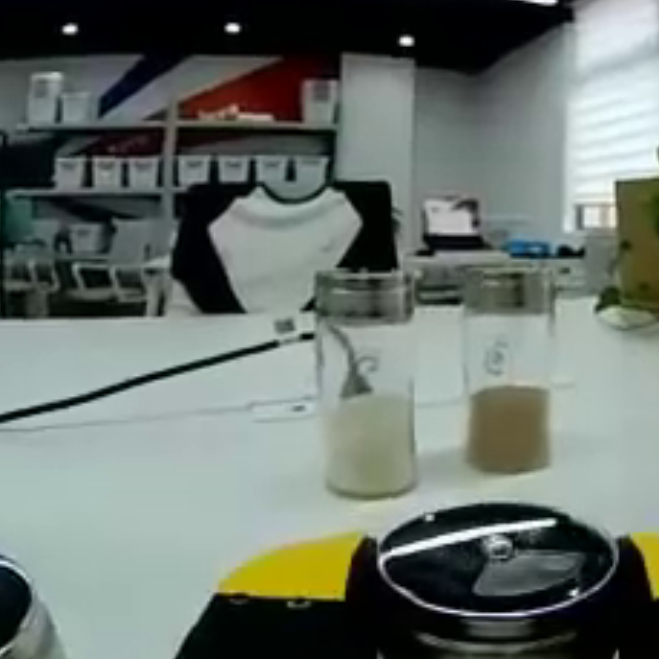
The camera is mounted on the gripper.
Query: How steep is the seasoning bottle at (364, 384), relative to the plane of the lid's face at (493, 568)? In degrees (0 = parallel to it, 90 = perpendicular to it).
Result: 86°
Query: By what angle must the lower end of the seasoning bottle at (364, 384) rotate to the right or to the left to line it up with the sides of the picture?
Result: turn it 1° to the left
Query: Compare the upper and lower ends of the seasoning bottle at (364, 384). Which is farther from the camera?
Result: the lower end
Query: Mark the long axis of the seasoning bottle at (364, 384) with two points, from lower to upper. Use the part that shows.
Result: (369, 496) and (364, 271)
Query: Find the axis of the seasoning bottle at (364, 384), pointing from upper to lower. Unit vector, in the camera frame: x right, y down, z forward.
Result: (0.01, 0.99, 0.15)
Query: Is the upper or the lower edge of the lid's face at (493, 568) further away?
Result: the upper edge
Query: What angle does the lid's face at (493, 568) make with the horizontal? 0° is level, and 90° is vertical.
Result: 4°
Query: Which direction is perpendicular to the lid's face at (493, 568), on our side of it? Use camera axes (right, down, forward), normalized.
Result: (-0.02, -0.97, -0.23)
